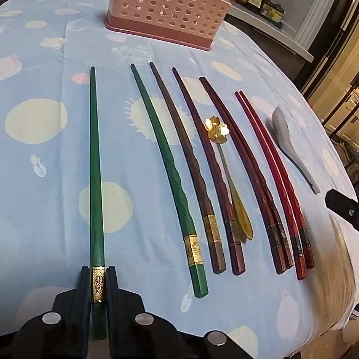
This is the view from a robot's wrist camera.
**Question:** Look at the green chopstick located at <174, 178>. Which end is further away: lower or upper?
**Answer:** the upper end

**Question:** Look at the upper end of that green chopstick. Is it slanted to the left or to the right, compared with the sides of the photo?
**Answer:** to the left

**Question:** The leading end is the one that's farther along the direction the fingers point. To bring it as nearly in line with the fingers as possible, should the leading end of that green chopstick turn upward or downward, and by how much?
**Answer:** turn it 50° downward

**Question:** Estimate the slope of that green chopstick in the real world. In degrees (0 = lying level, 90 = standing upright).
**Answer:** 1°

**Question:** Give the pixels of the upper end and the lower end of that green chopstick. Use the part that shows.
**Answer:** <130, 64> and <202, 297>

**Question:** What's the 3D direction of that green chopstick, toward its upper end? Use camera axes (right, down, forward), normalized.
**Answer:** (-0.26, -0.84, 0.48)

